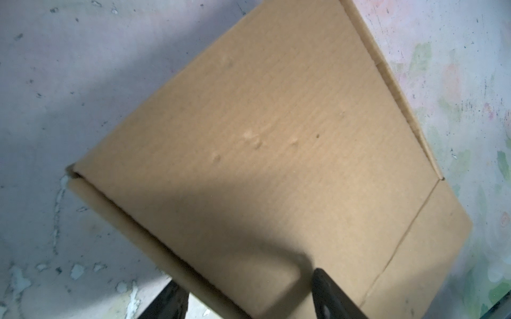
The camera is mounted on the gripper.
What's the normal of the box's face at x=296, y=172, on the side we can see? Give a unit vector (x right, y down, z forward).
x=0.33, y=-0.08, z=-0.94

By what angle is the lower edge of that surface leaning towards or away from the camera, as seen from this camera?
1° towards

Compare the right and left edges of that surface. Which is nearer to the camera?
left

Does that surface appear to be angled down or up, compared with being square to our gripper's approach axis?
up

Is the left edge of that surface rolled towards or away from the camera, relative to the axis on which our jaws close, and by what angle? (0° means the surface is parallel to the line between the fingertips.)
16° towards

